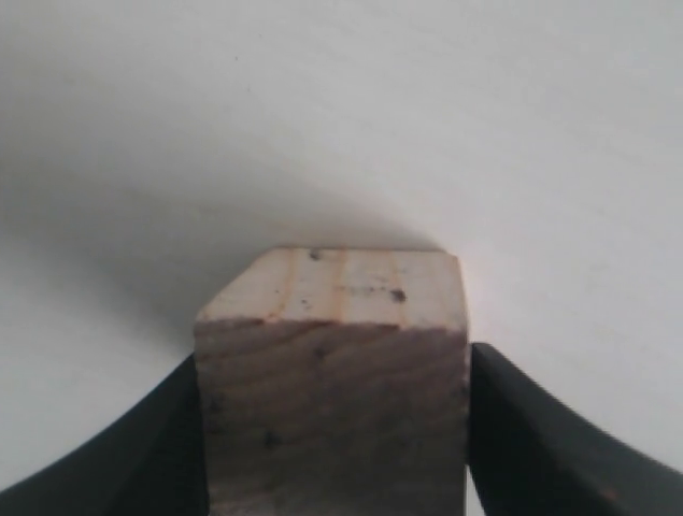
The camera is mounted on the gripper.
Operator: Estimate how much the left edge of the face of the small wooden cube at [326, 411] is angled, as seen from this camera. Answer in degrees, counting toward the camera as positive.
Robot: -7
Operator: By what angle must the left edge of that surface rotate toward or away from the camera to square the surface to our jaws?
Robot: Turn it toward the camera by 6 degrees
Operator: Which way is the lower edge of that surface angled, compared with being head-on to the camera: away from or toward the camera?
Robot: Away from the camera
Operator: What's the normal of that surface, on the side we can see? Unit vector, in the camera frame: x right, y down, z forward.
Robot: (-0.09, 0.22, -0.97)
